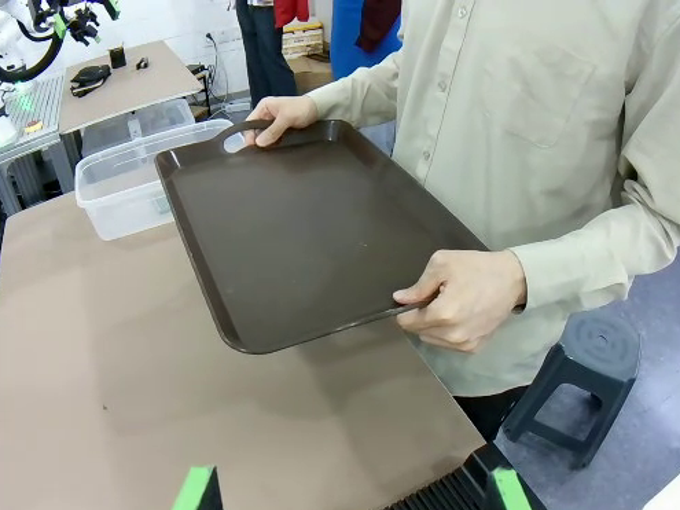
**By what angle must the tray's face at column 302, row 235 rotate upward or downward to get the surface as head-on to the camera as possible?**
turn it down by 54 deg

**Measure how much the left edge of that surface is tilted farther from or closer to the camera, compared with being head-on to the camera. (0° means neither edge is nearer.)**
closer by 2 deg

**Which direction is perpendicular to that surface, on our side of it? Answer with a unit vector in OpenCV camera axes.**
[0.07, -0.78, -0.62]

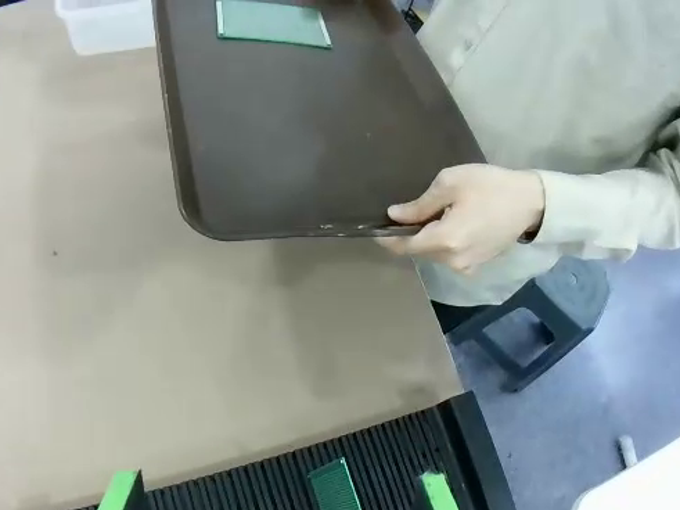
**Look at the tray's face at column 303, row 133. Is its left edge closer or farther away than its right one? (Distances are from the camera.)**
closer

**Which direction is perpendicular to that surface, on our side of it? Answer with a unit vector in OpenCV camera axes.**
[0.35, -0.49, -0.80]

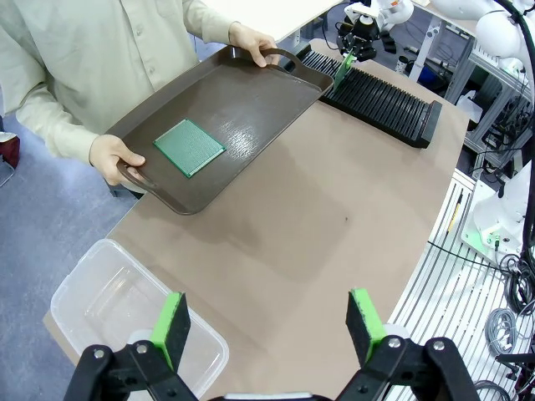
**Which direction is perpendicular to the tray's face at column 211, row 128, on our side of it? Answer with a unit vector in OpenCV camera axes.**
[-0.07, -0.50, -0.86]

